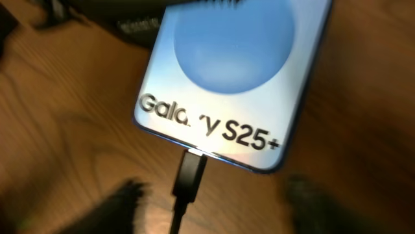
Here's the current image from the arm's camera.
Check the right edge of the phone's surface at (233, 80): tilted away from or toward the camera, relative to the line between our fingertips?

Toward the camera

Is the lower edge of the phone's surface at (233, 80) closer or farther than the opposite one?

Closer

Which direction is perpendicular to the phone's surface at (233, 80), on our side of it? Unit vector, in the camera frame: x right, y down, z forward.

x=-0.22, y=-0.09, z=-0.97

